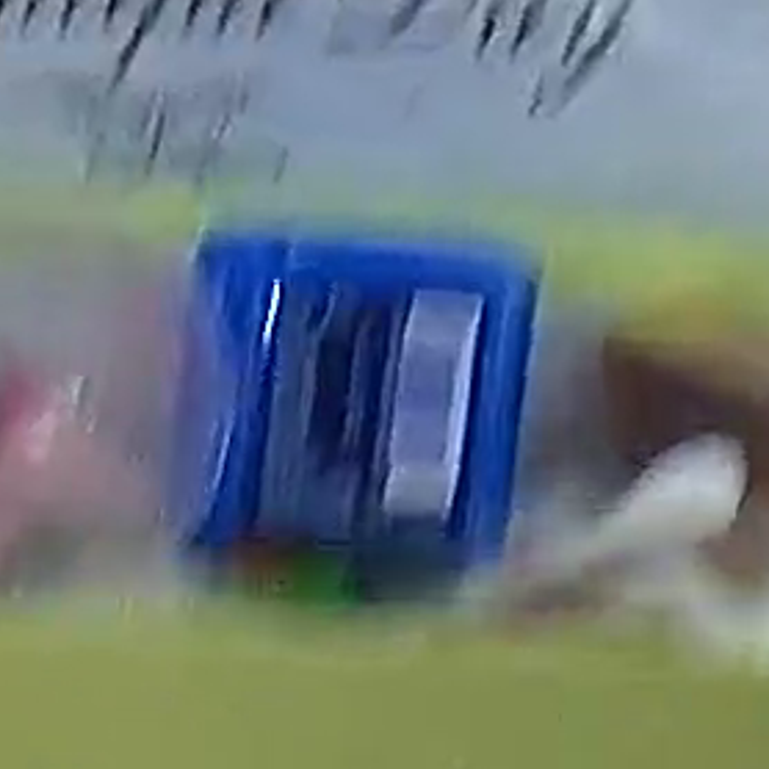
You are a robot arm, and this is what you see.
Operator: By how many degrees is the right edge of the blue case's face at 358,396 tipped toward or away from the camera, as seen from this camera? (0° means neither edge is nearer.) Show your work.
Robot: Normal (right, down, forward): x=0.06, y=0.05, z=-1.00
Result: Away from the camera by 3 degrees.
